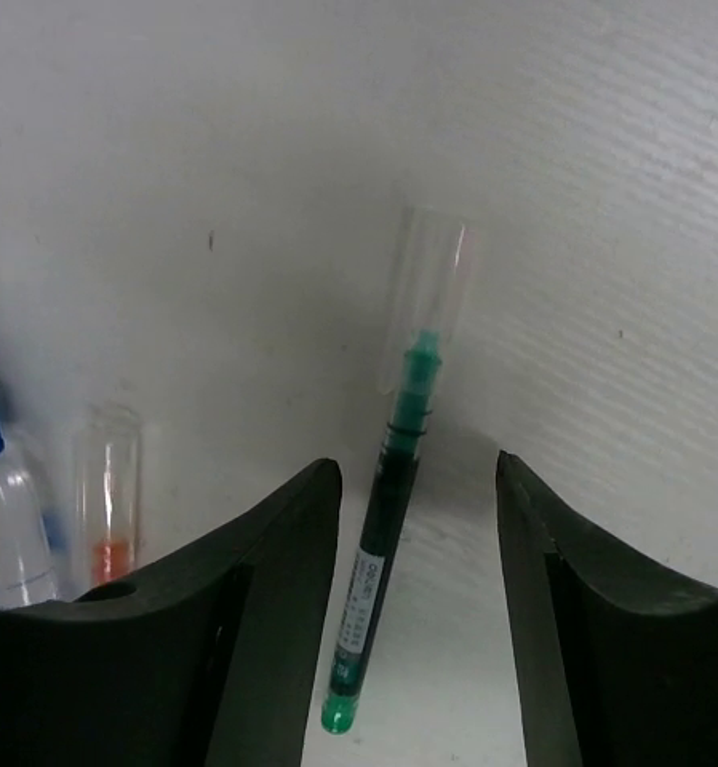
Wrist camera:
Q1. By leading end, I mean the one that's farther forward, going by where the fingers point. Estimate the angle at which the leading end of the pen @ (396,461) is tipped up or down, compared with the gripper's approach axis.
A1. 55 degrees up

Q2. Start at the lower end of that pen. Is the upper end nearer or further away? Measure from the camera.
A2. nearer

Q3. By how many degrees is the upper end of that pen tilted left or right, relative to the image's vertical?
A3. 12 degrees right

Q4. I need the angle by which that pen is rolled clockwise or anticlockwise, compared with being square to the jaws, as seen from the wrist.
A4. 16 degrees clockwise

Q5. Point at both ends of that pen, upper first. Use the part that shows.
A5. (451,214) and (337,733)

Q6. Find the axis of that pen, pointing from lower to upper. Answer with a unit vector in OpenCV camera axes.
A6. (0.19, -0.95, -0.27)

